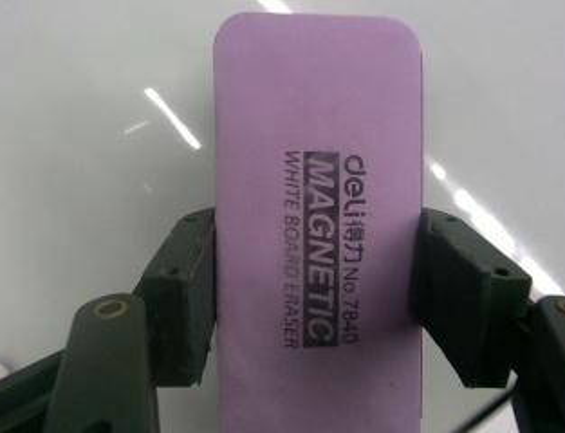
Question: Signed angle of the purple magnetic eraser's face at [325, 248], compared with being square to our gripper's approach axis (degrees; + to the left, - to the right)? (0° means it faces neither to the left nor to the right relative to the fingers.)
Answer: -1

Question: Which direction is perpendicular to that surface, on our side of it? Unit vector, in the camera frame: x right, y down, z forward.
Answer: [0.03, 0.06, -1.00]

